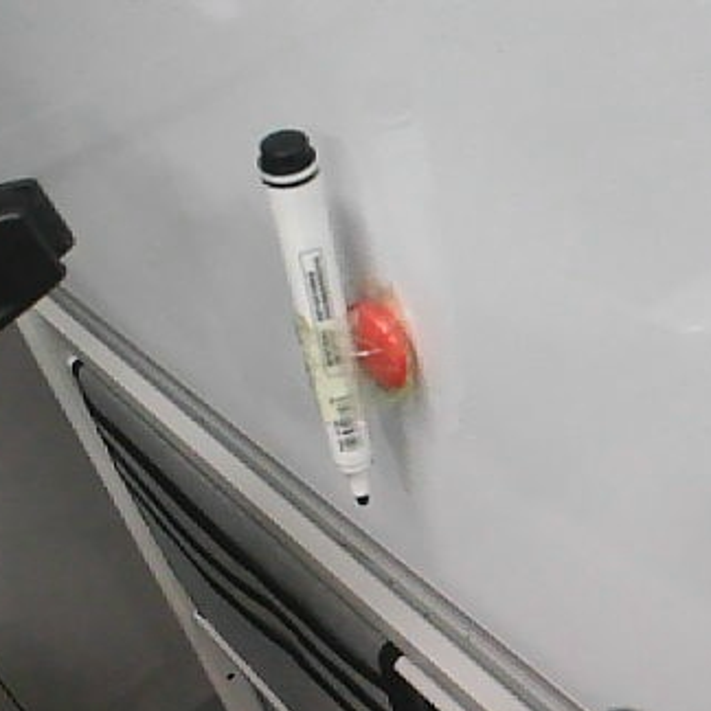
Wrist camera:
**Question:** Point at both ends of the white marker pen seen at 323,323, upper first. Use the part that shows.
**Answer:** 281,130 and 362,504

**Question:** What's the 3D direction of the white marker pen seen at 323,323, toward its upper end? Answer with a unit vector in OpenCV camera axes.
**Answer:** [-0.15, -0.76, -0.63]

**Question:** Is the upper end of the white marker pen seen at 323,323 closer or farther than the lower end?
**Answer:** closer

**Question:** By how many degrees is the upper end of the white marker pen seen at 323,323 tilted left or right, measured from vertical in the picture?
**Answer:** 12 deg left

